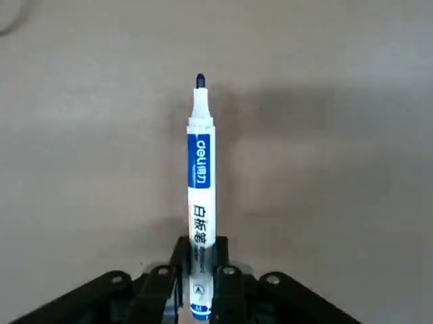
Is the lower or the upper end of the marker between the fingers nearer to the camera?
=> The upper end.
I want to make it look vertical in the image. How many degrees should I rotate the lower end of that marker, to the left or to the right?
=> 0°.
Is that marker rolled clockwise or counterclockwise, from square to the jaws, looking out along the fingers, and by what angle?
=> 1° clockwise.
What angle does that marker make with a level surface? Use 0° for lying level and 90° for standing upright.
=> 5°.
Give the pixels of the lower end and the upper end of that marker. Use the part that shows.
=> 202,320 and 201,73
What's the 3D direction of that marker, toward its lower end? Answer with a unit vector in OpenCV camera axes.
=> x=0.00, y=0.99, z=0.12
